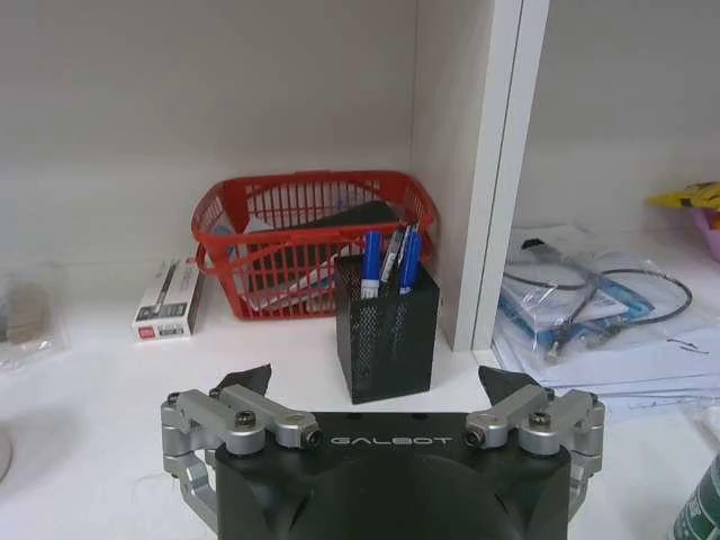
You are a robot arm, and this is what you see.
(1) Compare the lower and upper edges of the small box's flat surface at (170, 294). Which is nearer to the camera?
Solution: lower
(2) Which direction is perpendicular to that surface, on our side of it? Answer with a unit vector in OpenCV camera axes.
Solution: x=-0.01, y=-0.86, z=-0.51
